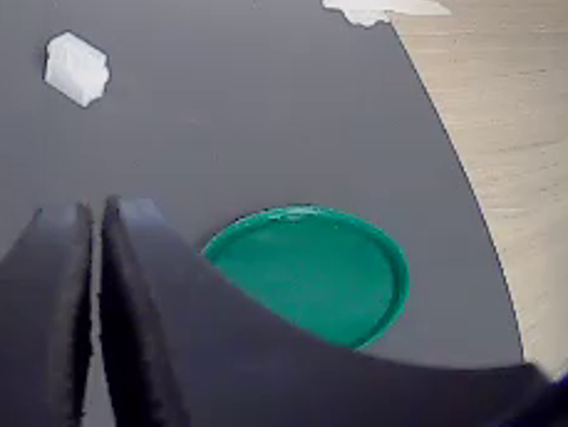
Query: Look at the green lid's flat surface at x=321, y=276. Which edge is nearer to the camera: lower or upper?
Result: lower
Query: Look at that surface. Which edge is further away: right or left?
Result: right
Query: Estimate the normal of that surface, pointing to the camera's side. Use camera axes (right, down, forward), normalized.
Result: (0.27, -0.59, -0.76)
